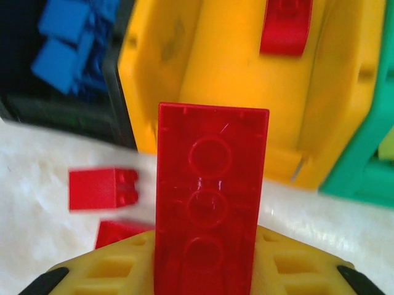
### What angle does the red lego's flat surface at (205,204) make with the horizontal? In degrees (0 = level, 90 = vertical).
15 degrees

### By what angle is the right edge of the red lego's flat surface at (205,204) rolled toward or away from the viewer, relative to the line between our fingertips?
3 degrees toward the viewer

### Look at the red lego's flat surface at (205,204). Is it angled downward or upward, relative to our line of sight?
downward

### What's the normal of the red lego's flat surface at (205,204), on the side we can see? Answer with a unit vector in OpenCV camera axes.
x=-0.05, y=0.13, z=-0.99

